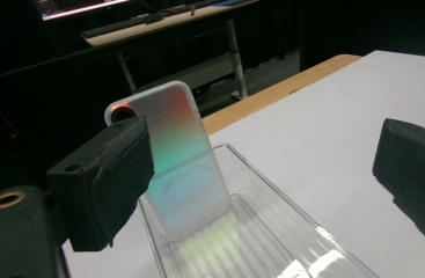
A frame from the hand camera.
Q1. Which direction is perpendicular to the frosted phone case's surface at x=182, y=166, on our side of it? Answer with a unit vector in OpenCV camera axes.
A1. [0.36, 0.25, -0.90]

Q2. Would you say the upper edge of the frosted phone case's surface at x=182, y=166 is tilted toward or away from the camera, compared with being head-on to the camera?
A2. Toward the camera.

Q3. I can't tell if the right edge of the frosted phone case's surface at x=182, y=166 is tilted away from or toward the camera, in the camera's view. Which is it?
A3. Away from the camera.

